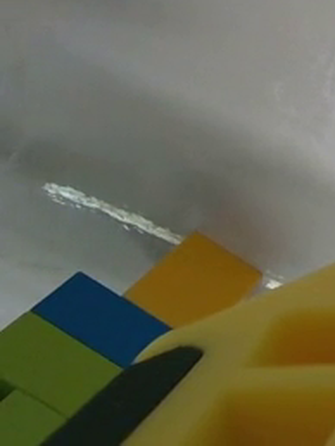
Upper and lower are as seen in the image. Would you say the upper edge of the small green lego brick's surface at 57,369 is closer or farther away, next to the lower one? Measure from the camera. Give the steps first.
Normal (right, down, forward): (0.18, -0.59, -0.79)
Result: farther away
